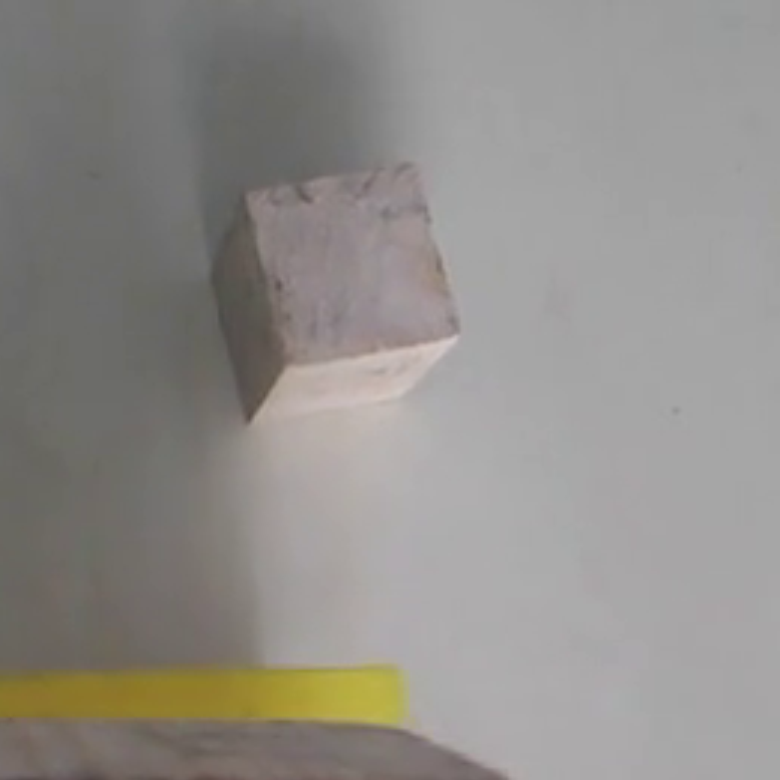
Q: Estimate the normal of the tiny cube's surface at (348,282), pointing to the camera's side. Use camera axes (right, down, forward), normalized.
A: [0.26, -0.32, -0.91]
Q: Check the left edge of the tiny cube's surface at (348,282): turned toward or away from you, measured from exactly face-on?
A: toward
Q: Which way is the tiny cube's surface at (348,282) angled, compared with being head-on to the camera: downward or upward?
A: up
